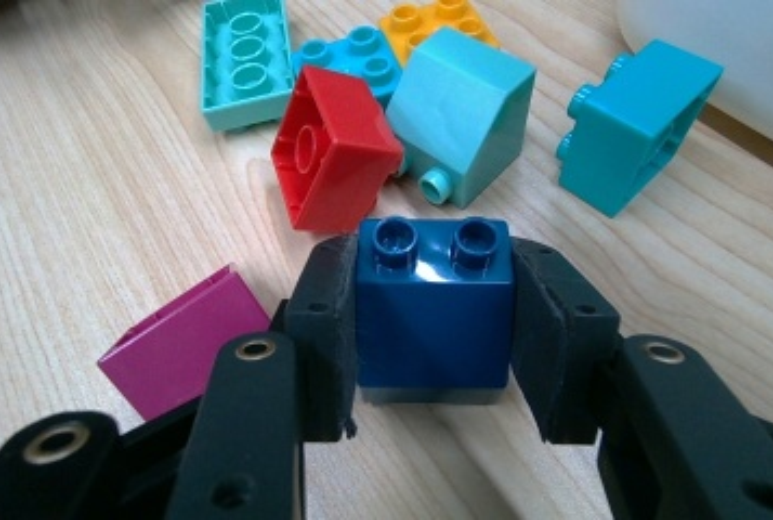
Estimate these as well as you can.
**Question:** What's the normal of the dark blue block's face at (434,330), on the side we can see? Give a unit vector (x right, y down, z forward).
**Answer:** (-0.07, 0.17, -0.98)

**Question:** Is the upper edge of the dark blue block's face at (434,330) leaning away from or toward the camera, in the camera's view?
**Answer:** toward the camera

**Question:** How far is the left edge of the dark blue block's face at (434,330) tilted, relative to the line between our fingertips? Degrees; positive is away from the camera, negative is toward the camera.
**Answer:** 4

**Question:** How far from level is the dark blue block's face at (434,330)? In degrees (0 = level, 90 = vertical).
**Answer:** 40°

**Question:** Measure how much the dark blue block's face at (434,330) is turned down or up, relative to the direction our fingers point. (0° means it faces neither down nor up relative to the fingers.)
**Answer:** up by 8°

